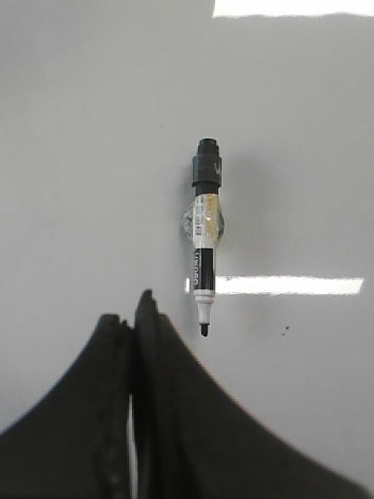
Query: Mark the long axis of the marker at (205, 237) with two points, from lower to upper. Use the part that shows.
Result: (204, 336) and (207, 139)
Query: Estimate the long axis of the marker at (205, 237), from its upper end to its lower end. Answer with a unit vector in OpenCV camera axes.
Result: [-0.02, 0.99, -0.13]
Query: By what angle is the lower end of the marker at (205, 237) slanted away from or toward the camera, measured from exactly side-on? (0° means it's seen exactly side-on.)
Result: 9 degrees toward the camera
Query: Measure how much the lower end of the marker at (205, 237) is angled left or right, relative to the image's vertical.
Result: 1 degree left
